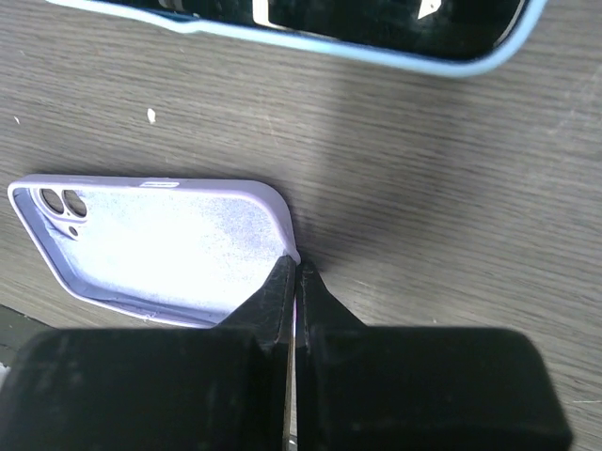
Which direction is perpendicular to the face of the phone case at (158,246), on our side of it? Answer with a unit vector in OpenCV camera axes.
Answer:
[-0.35, 0.53, -0.77]
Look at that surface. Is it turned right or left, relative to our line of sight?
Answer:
left
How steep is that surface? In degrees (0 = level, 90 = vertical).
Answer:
1°
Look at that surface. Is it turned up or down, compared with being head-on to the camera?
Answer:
down
